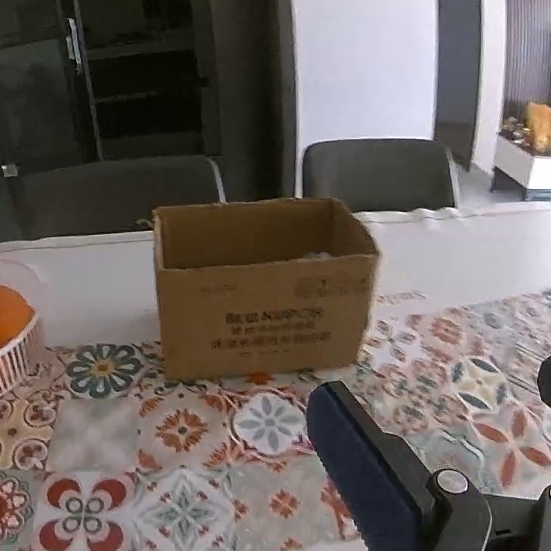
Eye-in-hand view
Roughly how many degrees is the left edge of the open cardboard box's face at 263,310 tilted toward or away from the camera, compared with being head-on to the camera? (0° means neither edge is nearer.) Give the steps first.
Normal (right, down, forward): (0.20, 0.56, -0.80)
Result: 13° toward the camera
